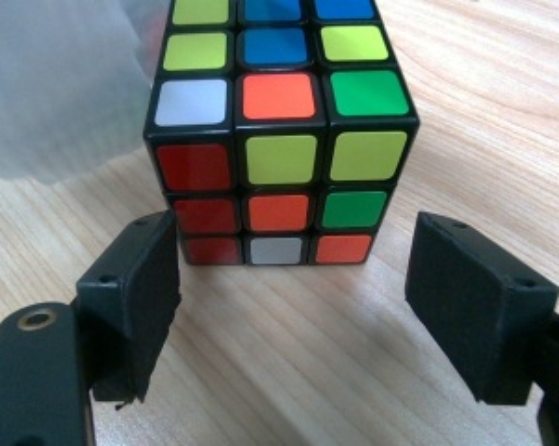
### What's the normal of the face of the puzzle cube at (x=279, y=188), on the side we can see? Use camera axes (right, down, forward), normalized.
[0.03, 0.79, -0.61]

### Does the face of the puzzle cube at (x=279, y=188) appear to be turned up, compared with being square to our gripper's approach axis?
No.

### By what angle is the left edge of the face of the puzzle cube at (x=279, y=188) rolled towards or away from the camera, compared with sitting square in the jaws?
0 degrees.

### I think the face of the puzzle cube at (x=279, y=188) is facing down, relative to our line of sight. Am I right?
Yes.

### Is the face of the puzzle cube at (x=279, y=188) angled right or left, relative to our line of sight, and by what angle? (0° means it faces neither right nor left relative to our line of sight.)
3 degrees right.

